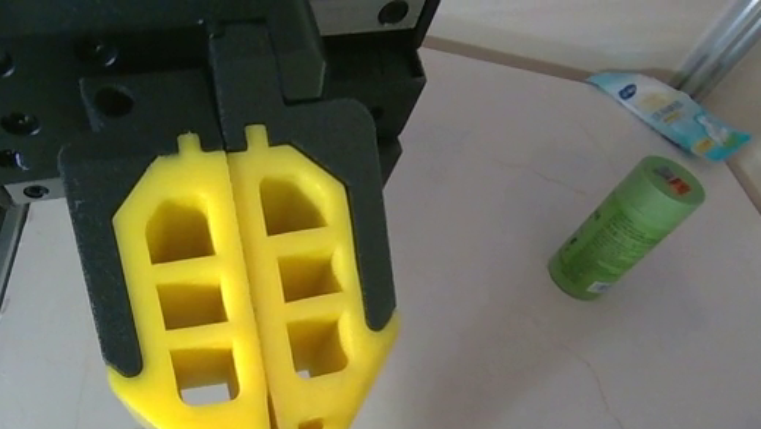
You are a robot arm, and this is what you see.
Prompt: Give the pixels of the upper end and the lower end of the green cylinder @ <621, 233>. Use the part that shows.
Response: <686, 169> and <564, 291>

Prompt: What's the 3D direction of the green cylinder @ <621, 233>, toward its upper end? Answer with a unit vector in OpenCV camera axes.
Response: [0.36, -0.71, -0.60]

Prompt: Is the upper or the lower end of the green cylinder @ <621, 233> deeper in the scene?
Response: lower

